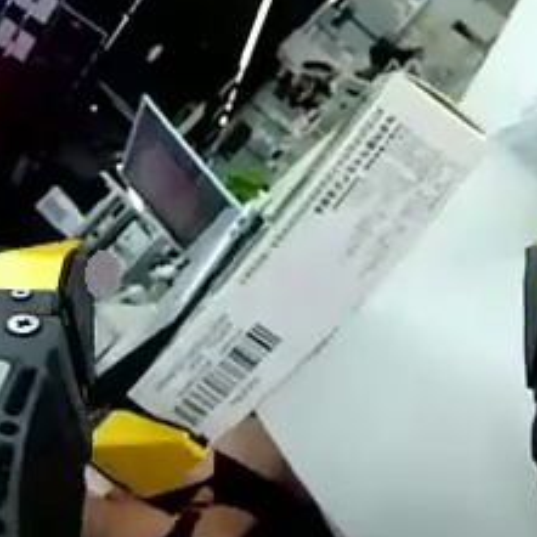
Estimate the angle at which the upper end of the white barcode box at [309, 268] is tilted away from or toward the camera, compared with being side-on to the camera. 18° toward the camera
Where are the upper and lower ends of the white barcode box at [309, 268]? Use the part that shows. [443, 96] and [160, 424]
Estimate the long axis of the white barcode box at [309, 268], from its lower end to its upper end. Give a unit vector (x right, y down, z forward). x=0.60, y=-0.73, z=-0.31
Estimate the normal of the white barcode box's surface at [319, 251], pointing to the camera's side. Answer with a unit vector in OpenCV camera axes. x=-0.13, y=0.30, z=-0.95
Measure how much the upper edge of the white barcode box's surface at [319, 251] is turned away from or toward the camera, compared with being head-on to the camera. 15° toward the camera
